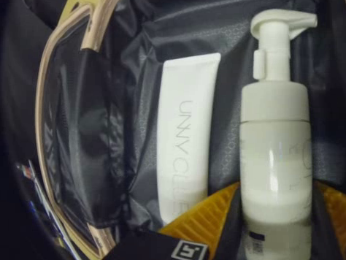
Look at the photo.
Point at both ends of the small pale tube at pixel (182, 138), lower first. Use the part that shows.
(185, 226) and (192, 49)
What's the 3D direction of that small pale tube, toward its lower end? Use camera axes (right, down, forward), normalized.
[-0.08, 1.00, 0.01]
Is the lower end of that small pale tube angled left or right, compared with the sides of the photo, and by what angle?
2 degrees left.
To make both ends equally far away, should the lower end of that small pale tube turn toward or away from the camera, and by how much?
Turn it 3 degrees toward the camera.
